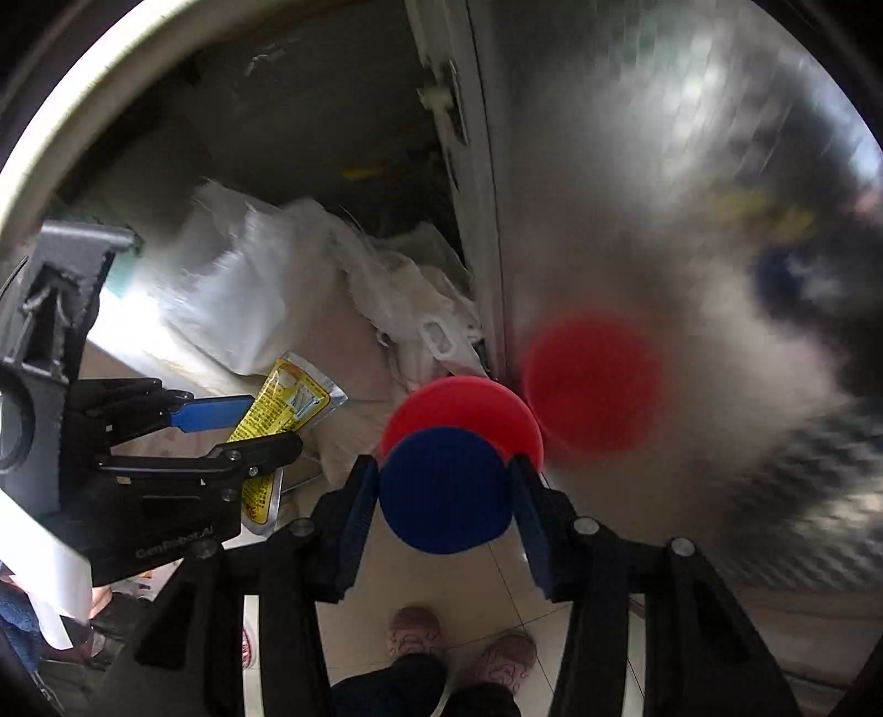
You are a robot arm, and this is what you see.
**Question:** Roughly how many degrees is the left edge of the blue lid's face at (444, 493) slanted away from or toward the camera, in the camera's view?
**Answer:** 2 deg toward the camera

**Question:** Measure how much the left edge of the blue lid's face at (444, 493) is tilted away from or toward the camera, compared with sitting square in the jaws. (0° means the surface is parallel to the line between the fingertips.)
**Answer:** 2 deg toward the camera

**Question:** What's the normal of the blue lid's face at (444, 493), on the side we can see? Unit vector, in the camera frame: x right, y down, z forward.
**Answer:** (0.03, -0.22, -0.97)

